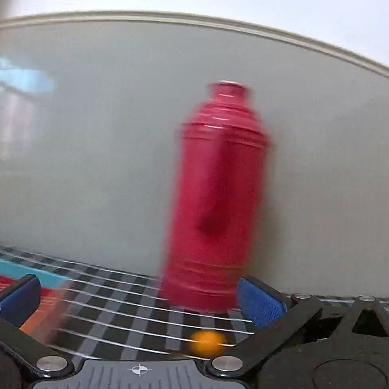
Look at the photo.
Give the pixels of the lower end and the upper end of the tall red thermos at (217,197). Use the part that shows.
(196,312) and (229,82)
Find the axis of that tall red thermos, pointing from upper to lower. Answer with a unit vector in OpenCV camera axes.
x=-0.14, y=0.99, z=0.07
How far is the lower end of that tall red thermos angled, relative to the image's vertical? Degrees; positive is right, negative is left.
-8
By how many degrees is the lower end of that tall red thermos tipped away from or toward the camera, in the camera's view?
4° away
